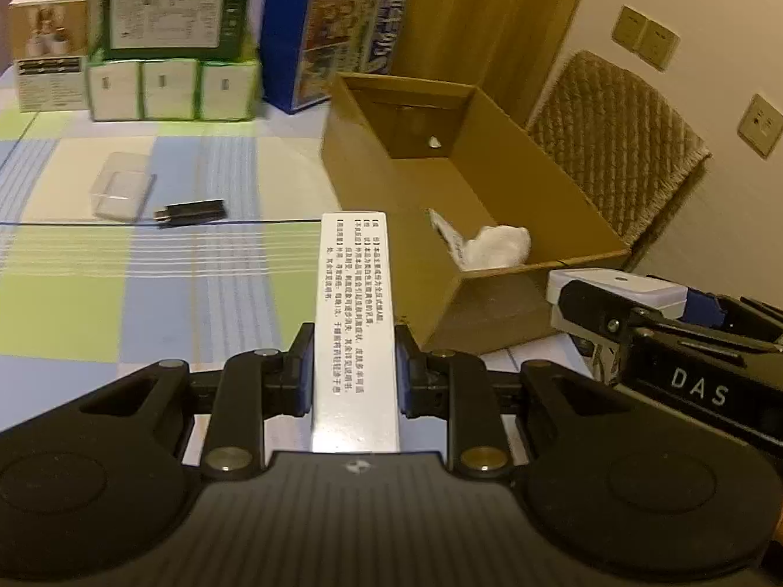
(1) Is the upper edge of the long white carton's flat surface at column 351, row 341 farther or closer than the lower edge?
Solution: Farther.
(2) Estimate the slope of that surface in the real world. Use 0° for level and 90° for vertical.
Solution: 16°.
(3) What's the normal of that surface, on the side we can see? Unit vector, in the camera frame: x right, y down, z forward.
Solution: [0.03, -0.54, -0.84]
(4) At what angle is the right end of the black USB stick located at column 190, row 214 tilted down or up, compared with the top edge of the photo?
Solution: 8° up.
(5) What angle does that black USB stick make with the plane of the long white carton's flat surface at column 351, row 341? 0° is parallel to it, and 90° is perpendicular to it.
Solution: 16°.
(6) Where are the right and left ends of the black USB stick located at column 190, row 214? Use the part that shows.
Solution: column 226, row 209 and column 154, row 219
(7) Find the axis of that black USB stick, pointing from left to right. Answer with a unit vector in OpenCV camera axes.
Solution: [0.84, -0.21, 0.51]
